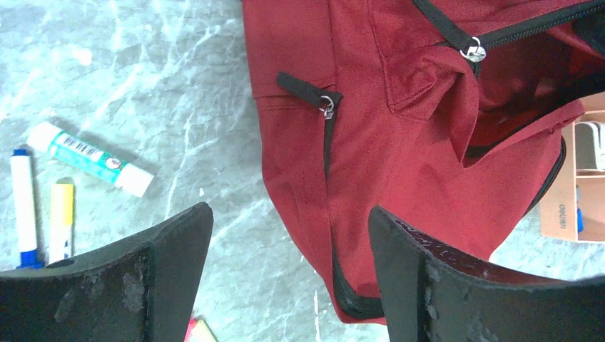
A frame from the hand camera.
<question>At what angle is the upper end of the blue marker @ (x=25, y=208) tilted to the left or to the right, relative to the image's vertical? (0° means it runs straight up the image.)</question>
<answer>5° to the left.</answer>
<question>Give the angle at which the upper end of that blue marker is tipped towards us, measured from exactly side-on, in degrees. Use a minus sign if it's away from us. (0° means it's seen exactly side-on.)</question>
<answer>3</answer>
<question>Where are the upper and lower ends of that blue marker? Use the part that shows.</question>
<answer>(x=20, y=148) and (x=30, y=268)</answer>
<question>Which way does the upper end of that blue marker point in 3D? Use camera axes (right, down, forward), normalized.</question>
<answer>(-0.06, -1.00, -0.02)</answer>
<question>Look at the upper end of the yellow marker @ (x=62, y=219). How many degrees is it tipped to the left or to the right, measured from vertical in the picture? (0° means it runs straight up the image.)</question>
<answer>0°.</answer>
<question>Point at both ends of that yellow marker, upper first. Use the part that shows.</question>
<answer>(x=62, y=177) and (x=62, y=262)</answer>
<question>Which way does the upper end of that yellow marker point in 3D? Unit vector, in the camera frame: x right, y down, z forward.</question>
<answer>(-0.05, -1.00, 0.08)</answer>
